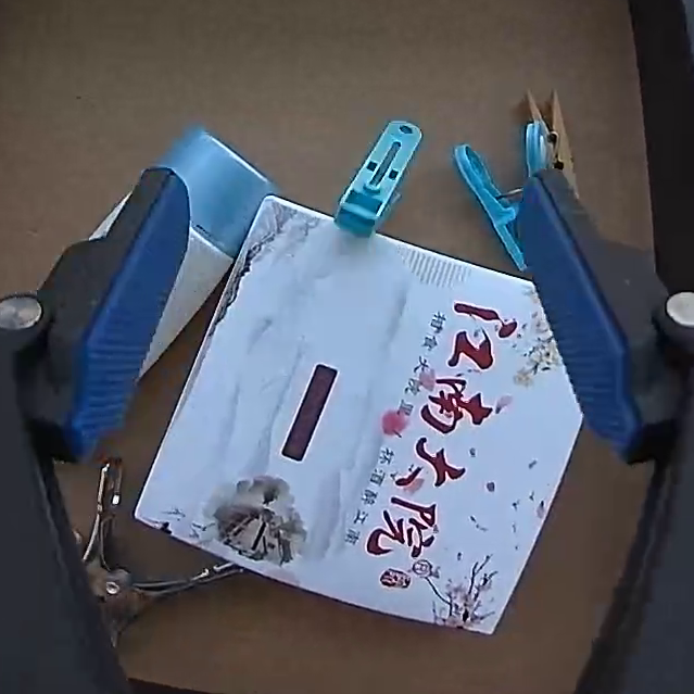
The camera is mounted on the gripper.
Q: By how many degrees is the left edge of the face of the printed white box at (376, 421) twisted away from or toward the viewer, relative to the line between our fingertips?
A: 2° away
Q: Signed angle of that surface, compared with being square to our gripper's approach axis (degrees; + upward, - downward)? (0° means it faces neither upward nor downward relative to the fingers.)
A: 42
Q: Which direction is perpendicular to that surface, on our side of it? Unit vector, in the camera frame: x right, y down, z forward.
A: x=-0.03, y=0.04, z=-1.00
